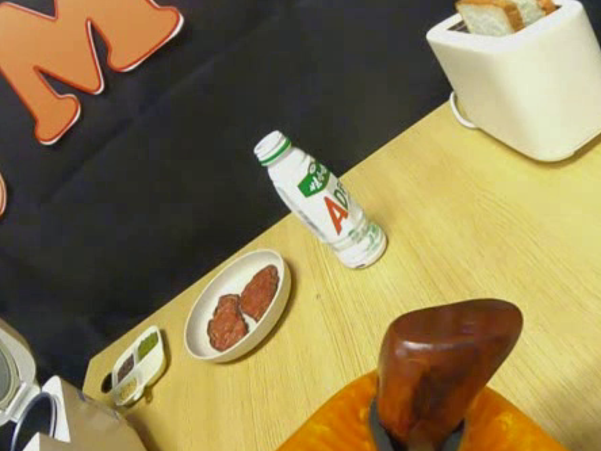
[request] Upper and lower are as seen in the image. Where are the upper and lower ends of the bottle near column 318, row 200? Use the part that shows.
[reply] column 262, row 137 and column 376, row 261
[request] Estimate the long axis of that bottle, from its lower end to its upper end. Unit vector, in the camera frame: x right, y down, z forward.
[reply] (-0.62, -0.72, -0.30)
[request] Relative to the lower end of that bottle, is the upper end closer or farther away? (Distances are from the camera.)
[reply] closer
